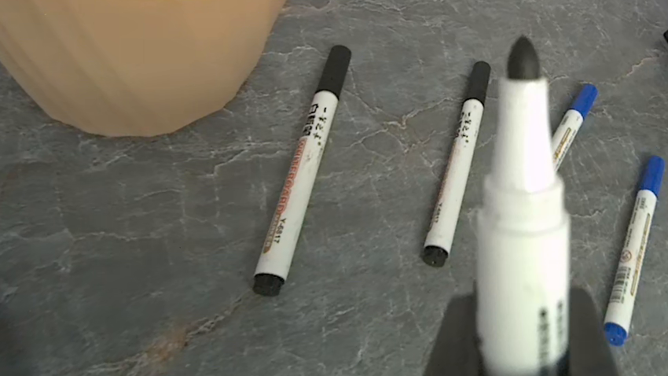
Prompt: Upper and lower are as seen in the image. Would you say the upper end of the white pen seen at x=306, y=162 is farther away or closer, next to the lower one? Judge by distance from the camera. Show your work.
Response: Ends: upper x=342, y=45; lower x=265, y=295
Axis, lower to upper (right, down, forward): (0.21, -0.86, 0.46)
Result: farther away

